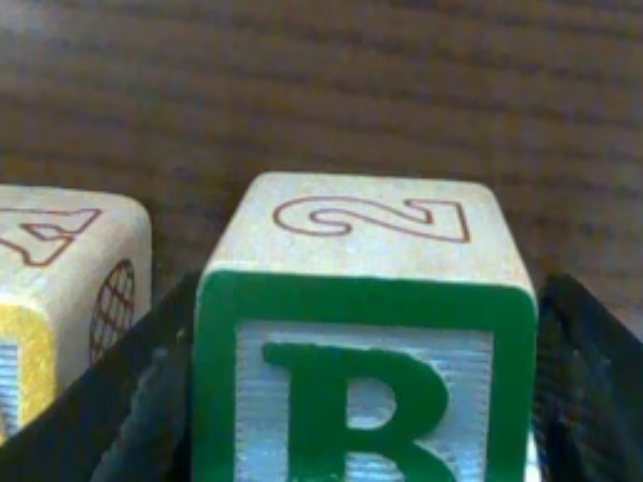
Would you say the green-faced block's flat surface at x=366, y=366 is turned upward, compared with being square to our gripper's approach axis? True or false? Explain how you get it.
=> Normal (right, down, forward): [-0.07, 0.35, -0.94]
Fingers: [0.05, -0.65, 0.76]
Result: true
